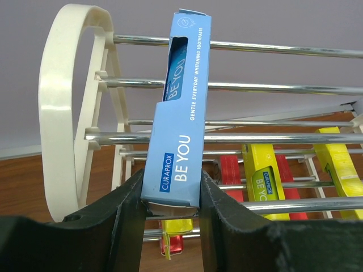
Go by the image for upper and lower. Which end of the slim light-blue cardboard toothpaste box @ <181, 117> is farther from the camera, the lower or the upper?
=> Upper.
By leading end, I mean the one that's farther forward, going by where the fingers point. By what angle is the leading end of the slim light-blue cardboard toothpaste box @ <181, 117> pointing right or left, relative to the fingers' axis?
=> Right by 6 degrees.
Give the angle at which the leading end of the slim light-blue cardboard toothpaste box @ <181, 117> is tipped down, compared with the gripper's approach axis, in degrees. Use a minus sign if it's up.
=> -14
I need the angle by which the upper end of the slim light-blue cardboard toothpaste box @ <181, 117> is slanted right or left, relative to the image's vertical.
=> Right by 7 degrees.
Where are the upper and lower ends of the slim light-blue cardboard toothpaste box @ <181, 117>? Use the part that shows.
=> <194, 11> and <169, 216>
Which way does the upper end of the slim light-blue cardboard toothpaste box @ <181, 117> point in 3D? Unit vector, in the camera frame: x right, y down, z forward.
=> [0.10, -0.88, 0.47]
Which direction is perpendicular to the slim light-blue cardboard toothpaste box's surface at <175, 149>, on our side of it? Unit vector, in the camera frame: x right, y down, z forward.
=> [0.04, -0.47, -0.88]
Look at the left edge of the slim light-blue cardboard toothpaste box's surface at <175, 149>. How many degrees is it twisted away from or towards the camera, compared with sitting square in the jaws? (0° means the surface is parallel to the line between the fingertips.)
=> Towards by 2 degrees.
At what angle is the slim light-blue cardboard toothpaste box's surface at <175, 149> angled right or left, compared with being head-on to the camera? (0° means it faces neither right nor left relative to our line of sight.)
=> Right by 1 degree.
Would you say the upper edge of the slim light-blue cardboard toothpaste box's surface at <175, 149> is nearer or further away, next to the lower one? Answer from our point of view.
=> Further away.
